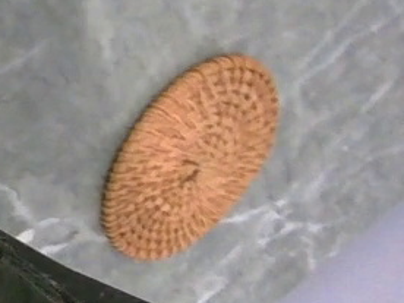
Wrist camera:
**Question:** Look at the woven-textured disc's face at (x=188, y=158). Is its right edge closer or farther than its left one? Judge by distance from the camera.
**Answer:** farther

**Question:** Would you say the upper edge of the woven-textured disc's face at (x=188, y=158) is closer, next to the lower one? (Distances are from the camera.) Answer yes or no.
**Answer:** yes

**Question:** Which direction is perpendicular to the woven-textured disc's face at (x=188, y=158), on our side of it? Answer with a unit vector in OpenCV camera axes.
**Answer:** (0.77, 0.41, -0.49)

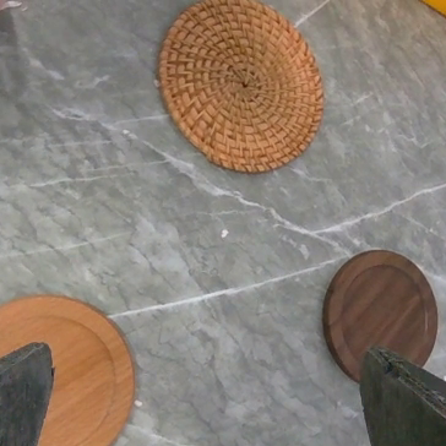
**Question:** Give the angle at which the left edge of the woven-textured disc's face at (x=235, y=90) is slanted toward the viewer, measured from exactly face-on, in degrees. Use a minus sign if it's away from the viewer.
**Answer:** 26

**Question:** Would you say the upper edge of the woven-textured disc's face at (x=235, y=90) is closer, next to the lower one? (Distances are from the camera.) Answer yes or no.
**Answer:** no

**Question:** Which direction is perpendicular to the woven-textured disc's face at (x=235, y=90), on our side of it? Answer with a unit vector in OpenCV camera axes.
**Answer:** (0.38, -0.18, -0.91)

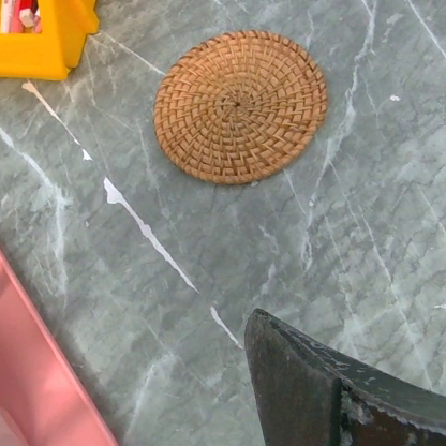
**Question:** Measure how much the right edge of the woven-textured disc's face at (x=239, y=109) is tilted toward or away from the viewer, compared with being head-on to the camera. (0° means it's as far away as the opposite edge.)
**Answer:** toward by 7 deg

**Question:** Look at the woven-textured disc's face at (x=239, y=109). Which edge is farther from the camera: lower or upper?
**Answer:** upper

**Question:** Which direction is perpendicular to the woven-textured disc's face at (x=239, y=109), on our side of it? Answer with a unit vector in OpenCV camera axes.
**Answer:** (-0.13, -0.31, -0.94)

